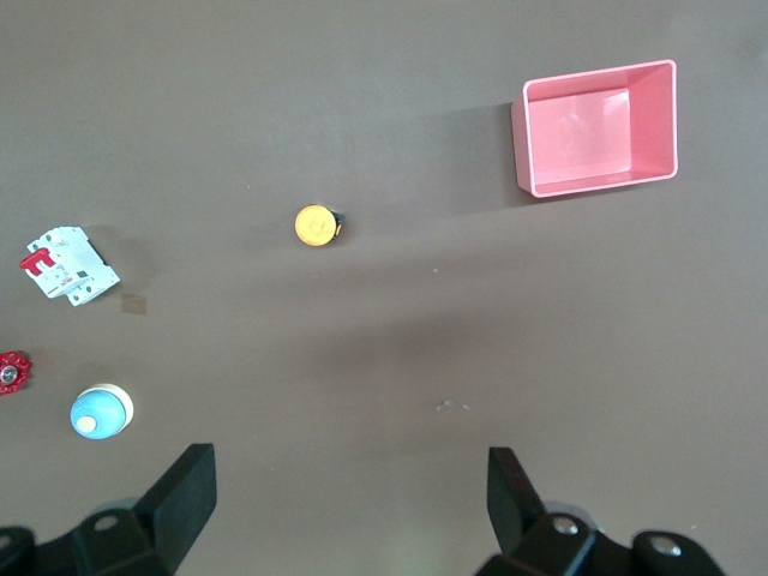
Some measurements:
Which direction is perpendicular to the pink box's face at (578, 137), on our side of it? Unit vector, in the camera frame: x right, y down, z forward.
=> x=0.01, y=0.21, z=-0.98
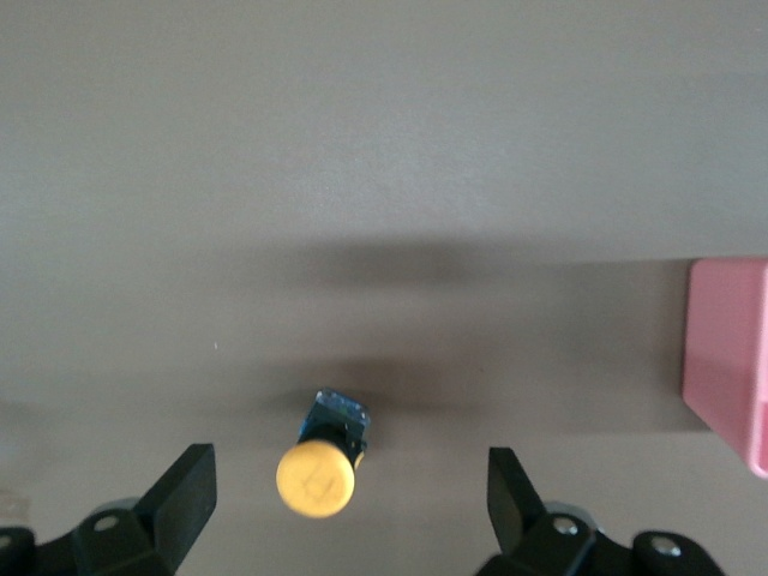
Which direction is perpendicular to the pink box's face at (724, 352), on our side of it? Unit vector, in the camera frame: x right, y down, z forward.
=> x=-0.99, y=0.01, z=0.15
